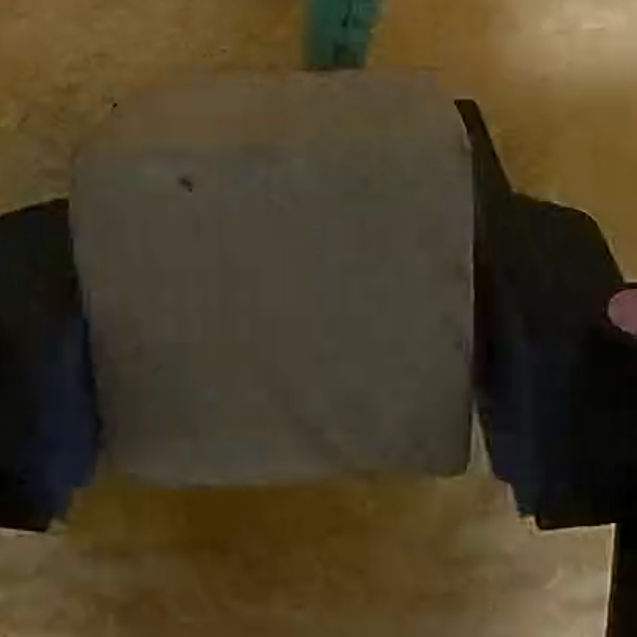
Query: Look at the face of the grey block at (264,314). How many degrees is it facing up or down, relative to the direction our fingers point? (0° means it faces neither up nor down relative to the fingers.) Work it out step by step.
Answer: Normal (right, down, forward): (-0.02, 0.24, -0.97)
Fingers: (-0.03, -0.64, 0.77)
Result: Up by 26 degrees
